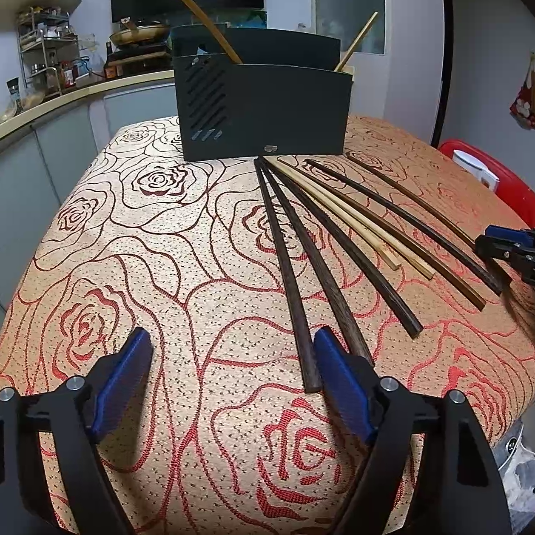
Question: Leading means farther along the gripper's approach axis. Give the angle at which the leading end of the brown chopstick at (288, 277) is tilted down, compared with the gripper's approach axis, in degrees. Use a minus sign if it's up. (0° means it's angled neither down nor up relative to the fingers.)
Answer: -29

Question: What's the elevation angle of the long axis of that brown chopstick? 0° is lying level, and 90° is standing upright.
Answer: 0 degrees

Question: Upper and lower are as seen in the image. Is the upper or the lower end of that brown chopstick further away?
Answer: upper

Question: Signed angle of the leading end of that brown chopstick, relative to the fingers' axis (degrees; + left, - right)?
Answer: 2

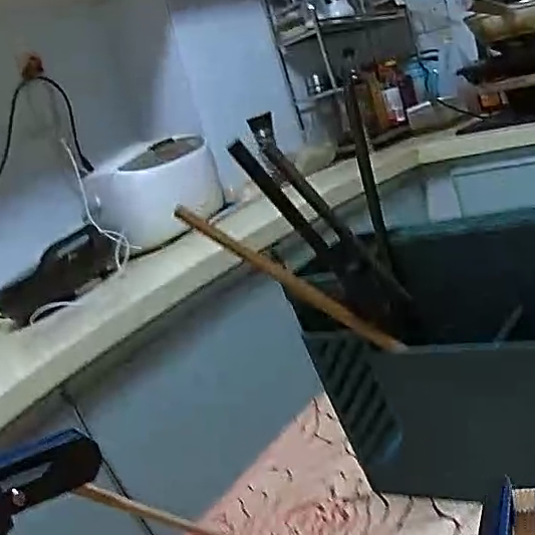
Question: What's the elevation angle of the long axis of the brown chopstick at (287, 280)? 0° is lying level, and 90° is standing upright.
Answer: 52 degrees

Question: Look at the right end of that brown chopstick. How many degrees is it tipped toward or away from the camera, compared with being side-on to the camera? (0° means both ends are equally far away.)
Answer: 0 degrees

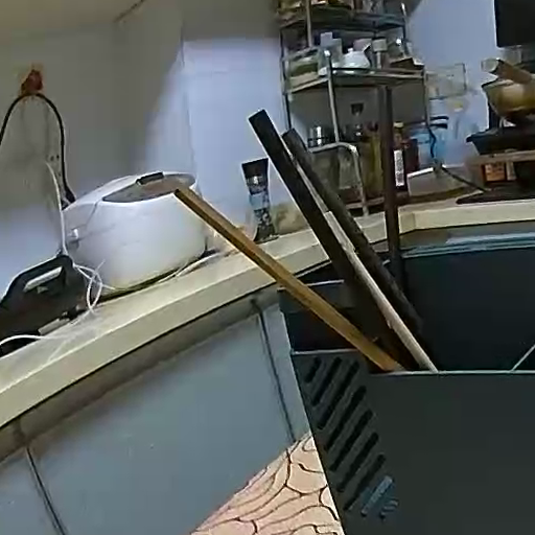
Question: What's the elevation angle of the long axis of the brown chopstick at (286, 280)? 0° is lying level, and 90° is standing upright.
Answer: 51 degrees

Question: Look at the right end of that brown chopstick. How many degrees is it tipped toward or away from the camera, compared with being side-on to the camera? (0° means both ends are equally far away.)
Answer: toward by 2 degrees

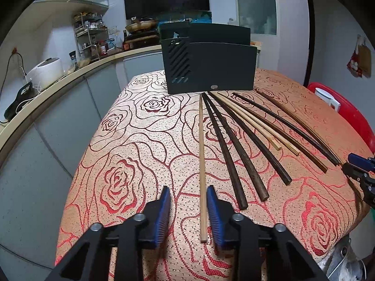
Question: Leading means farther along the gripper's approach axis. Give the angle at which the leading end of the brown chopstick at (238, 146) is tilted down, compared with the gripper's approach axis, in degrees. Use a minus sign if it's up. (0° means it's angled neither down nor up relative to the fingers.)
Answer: -30

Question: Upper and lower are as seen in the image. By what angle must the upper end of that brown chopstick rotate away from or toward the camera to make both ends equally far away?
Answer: turn it toward the camera by 49 degrees

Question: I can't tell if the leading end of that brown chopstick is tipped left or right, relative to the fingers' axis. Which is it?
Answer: left

